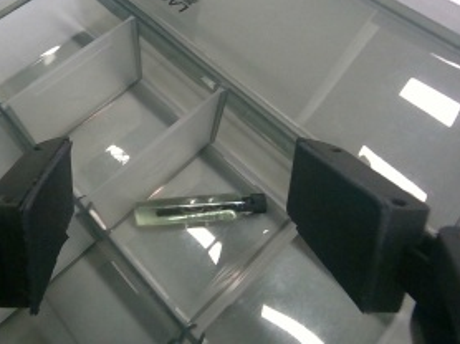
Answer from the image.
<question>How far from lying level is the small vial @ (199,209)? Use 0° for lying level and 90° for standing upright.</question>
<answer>0°.</answer>
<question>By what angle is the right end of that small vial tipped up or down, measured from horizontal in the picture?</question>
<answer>Up by 5°.</answer>
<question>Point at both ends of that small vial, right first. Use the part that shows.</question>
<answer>(266,203) and (135,214)</answer>
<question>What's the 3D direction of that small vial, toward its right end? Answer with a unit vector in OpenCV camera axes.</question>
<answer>[0.97, -0.09, 0.22]</answer>
